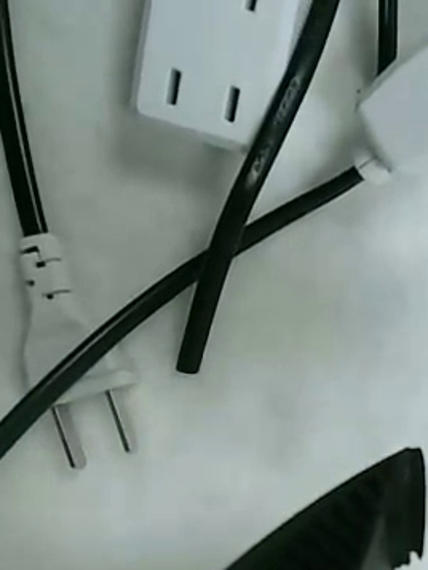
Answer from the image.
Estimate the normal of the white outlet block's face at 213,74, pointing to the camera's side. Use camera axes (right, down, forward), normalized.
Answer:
x=-0.23, y=0.03, z=-0.97
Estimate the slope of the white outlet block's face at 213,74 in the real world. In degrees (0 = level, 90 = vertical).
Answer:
1 deg
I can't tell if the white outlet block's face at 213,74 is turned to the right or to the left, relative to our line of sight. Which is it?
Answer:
left
